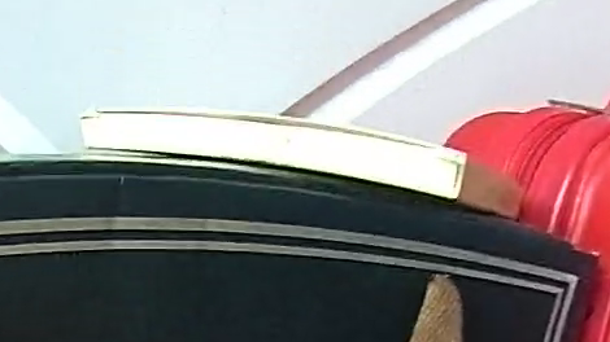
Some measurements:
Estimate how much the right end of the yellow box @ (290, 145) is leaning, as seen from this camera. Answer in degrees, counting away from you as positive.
-25
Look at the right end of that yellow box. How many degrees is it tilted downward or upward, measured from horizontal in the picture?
7° down.
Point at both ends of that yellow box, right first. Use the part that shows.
(497, 184) and (80, 135)
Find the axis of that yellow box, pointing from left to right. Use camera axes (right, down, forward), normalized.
[0.91, 0.13, -0.38]
